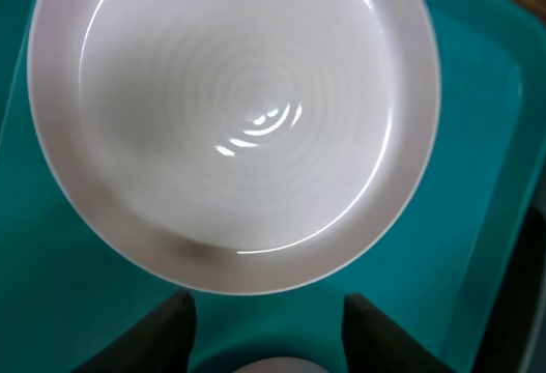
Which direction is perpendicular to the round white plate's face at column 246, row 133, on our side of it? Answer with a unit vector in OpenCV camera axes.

[0.27, 0.12, -0.95]

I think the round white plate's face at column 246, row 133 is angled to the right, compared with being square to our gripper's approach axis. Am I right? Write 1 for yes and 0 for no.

1

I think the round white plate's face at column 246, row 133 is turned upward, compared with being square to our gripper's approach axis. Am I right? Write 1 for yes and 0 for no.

1

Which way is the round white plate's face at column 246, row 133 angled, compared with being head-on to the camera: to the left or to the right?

to the right

